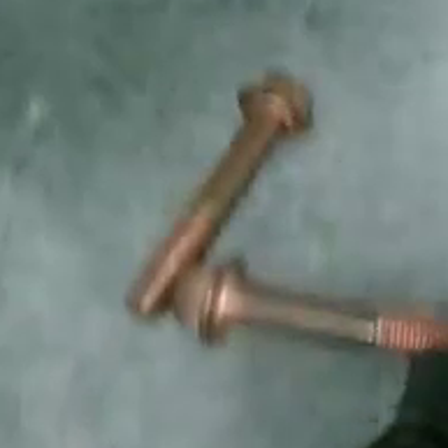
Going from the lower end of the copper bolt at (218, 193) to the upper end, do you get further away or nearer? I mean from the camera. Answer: further away
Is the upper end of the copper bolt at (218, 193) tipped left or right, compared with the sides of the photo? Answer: right
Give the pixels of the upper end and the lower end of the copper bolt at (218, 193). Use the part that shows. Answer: (295, 80) and (137, 314)
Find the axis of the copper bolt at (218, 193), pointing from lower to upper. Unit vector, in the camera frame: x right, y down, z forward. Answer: x=0.45, y=-0.77, z=0.45
